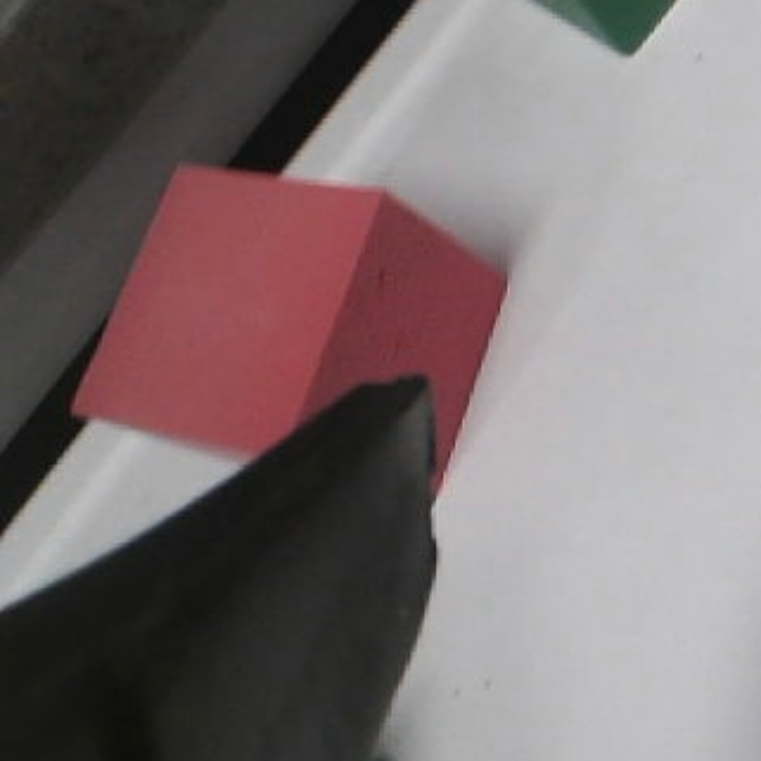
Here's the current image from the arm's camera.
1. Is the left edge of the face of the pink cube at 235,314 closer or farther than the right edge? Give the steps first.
Normal (right, down, forward): [-0.54, -0.24, -0.81]
Result: farther
